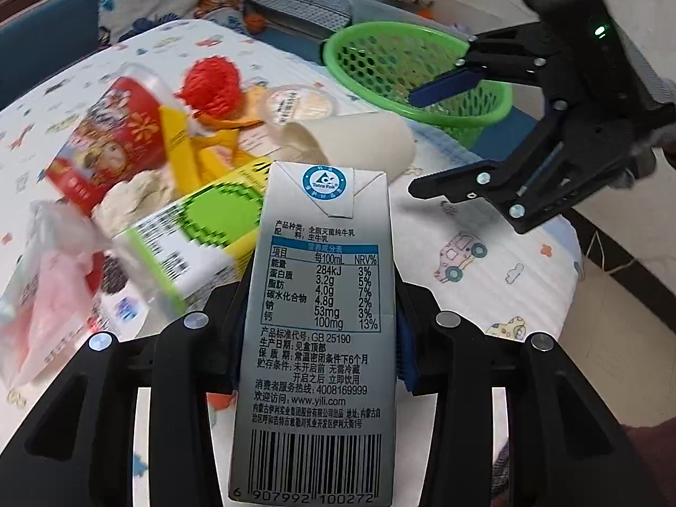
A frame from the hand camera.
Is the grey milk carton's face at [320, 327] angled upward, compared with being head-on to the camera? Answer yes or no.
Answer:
yes
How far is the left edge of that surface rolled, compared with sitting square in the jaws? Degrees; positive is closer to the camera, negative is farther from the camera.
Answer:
3
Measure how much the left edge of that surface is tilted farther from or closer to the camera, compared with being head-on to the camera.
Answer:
4° closer
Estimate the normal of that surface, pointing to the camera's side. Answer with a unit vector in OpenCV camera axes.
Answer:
(0.11, -0.39, -0.91)
